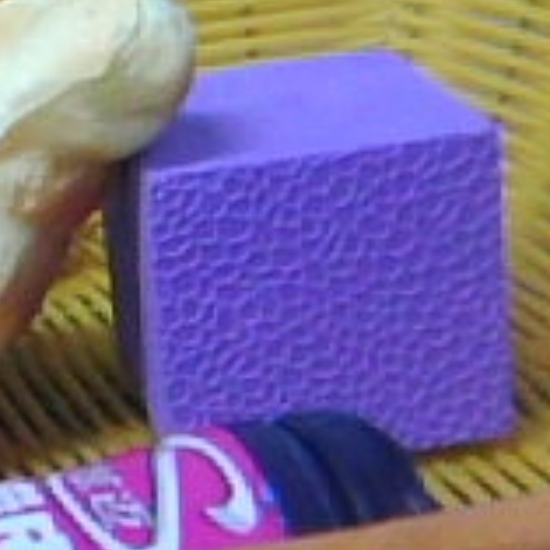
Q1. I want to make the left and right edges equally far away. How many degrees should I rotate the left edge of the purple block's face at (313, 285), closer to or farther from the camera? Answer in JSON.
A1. {"turn": "farther", "degrees": 16}

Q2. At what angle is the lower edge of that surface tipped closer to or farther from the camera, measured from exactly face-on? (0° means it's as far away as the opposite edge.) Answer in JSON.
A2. {"direction": "farther", "degrees": 21}

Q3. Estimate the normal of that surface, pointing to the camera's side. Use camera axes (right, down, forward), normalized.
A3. (0.25, 0.33, -0.91)

